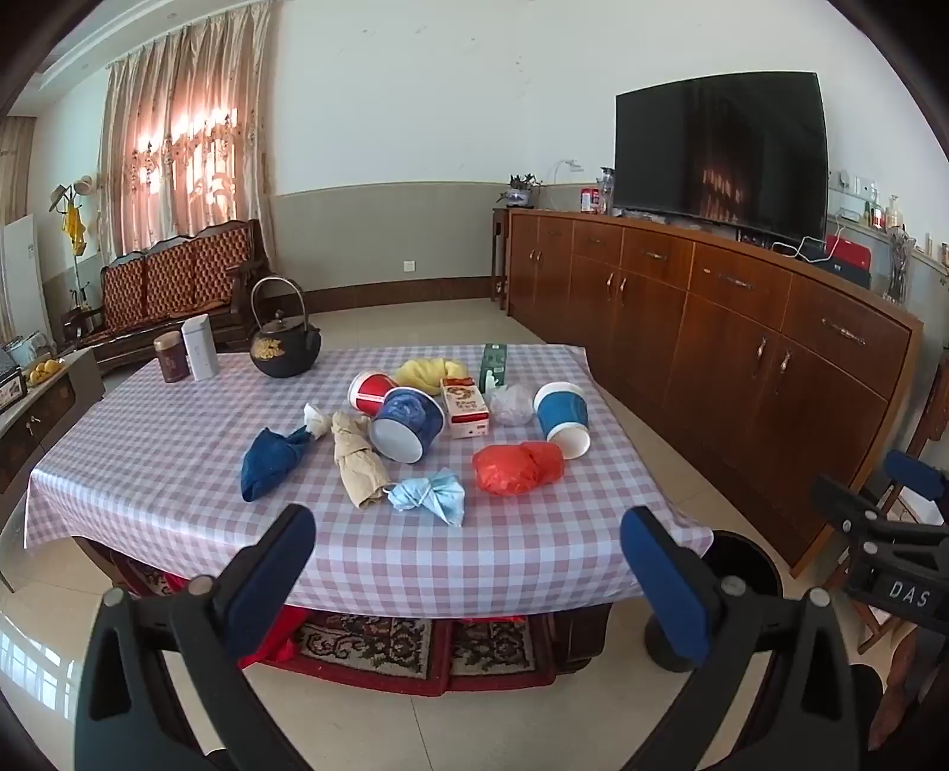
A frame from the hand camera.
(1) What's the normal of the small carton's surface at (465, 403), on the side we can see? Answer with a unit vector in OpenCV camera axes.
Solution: (0.06, -0.89, -0.44)
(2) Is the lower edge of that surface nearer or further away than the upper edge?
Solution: nearer
